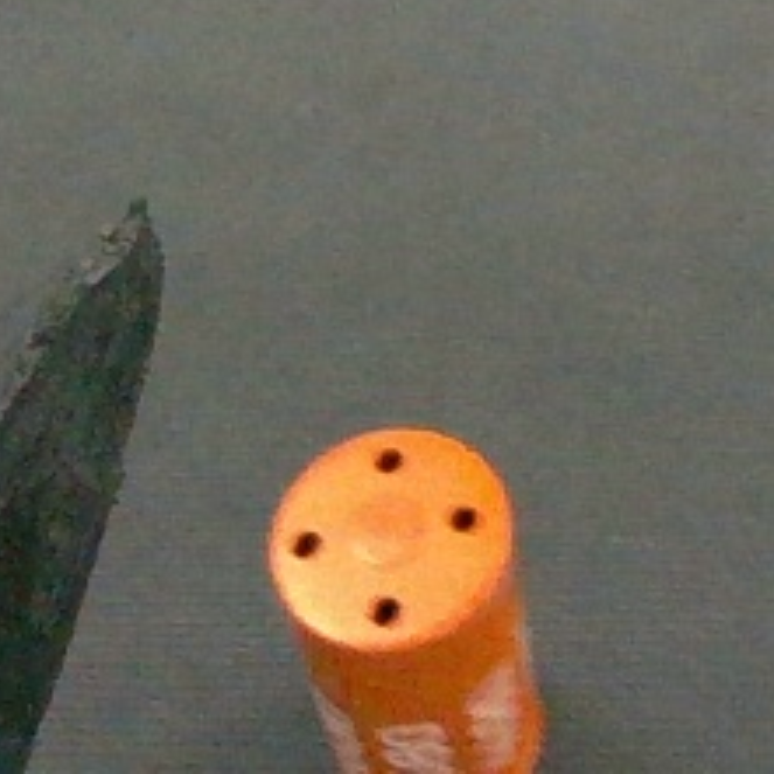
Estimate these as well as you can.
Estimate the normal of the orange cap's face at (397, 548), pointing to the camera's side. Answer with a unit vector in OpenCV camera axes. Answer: (-0.12, -0.61, -0.78)
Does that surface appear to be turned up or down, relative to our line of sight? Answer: up
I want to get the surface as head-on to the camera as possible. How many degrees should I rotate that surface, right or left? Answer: turn it 8° right
